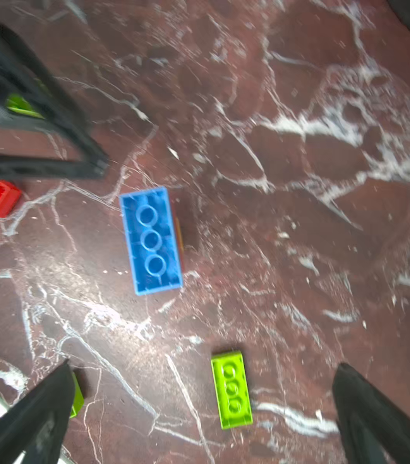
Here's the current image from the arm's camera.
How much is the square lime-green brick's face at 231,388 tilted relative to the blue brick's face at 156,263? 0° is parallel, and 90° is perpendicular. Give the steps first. Normal (right, down, forward): x=-0.05, y=-0.02, z=-1.00
Other normal: x=0.01, y=-0.07, z=-1.00
Result: 4 deg
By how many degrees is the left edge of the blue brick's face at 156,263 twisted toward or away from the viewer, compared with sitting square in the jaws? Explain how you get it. Normal (right, down, forward): x=0.01, y=-0.07, z=-1.00
Line between the fingertips: x=1.00, y=0.01, z=0.00
Result: 0 deg
